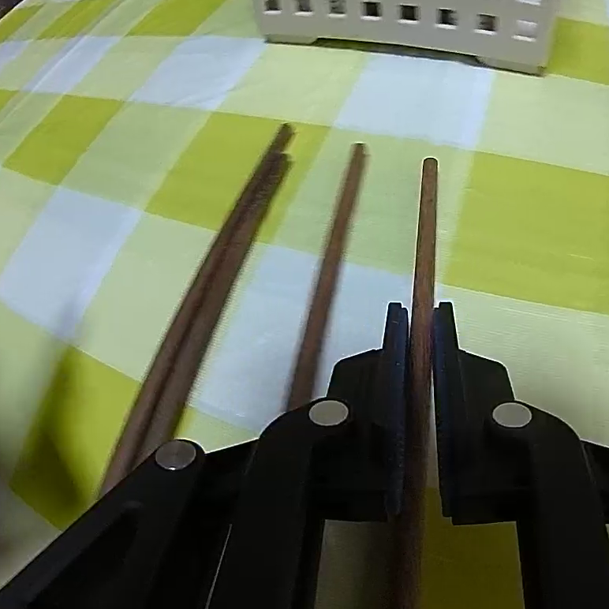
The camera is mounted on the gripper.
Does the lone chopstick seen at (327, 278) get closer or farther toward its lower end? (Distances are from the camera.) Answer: closer
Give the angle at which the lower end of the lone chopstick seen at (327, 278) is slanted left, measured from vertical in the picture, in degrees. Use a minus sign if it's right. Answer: 14
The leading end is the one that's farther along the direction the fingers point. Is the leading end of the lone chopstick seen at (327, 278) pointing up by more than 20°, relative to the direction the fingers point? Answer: yes
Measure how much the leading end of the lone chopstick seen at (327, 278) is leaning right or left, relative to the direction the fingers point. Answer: 7° right
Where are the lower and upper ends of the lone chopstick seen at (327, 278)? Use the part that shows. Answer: (296, 413) and (361, 143)
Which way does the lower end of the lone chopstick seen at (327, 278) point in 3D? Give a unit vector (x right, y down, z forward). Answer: (-0.23, 0.88, -0.42)
